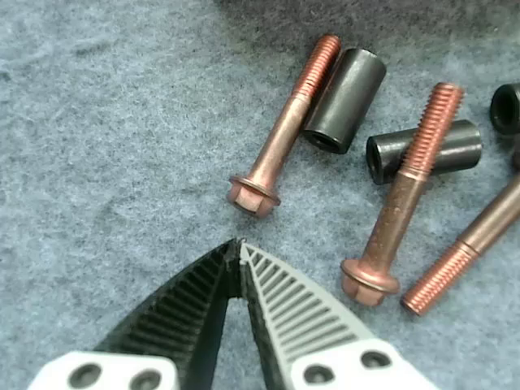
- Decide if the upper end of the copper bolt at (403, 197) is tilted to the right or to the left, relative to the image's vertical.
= right
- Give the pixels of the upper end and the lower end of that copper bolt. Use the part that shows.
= (450, 84) and (359, 302)
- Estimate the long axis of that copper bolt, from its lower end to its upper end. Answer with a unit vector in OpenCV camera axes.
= [0.32, -0.93, -0.18]
